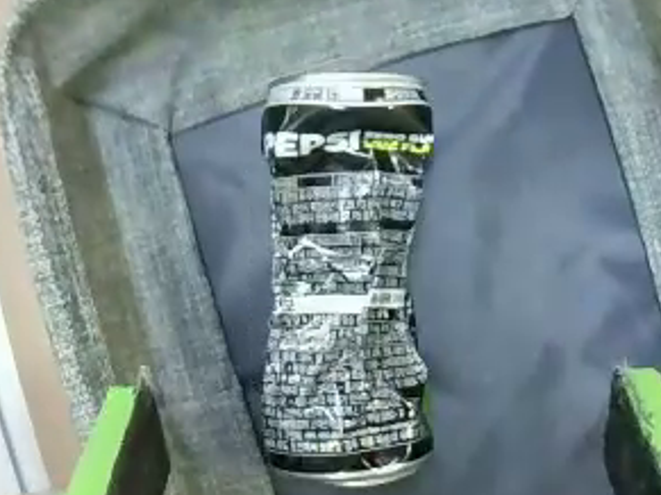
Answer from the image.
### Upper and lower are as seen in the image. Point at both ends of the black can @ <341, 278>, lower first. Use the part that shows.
<336, 484> and <346, 73>

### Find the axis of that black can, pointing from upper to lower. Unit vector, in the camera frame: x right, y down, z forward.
(-0.03, 0.99, 0.10)

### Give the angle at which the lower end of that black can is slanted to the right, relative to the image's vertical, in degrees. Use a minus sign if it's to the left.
-1

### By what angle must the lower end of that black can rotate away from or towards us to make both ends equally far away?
turn it towards us by 8 deg

